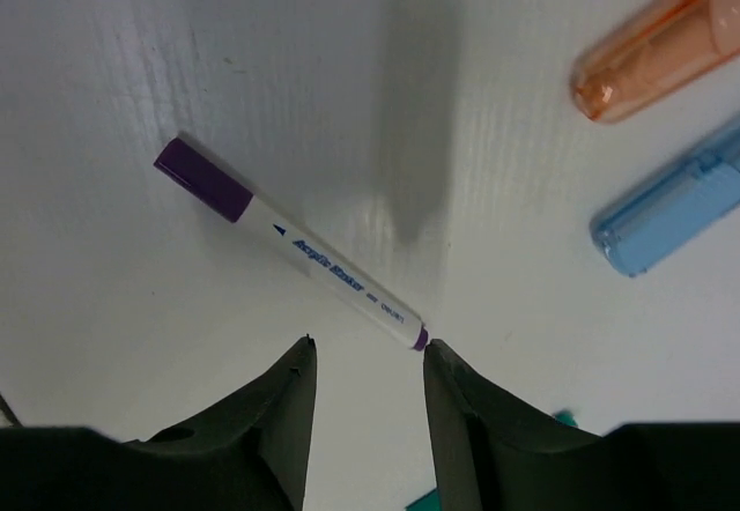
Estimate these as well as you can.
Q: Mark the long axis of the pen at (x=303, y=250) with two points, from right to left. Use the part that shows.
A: (x=428, y=341) and (x=165, y=147)
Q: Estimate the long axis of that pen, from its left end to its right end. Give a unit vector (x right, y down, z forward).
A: [0.71, 0.57, 0.41]
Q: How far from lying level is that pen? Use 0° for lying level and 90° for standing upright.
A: 1 deg
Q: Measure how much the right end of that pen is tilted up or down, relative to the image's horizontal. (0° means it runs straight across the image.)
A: Down by 36 deg
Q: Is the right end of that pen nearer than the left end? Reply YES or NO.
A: NO
